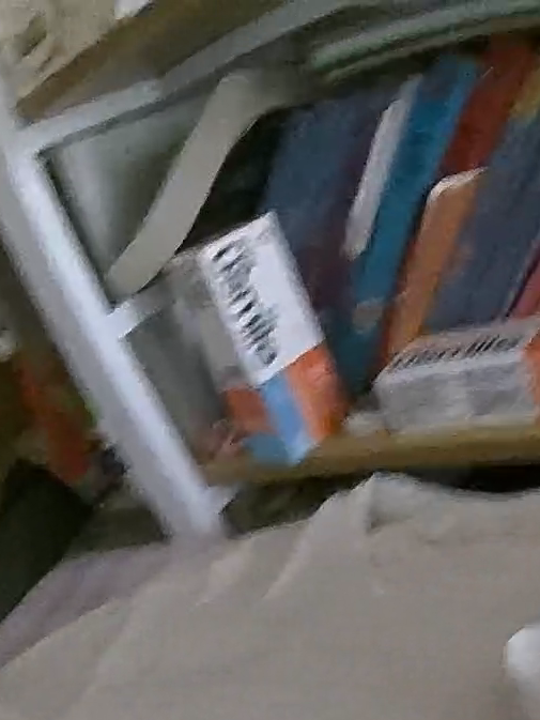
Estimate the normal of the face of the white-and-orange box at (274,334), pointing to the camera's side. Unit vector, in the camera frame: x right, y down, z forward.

(0.56, -0.03, -0.82)

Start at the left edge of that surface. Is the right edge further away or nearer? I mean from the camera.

Further away

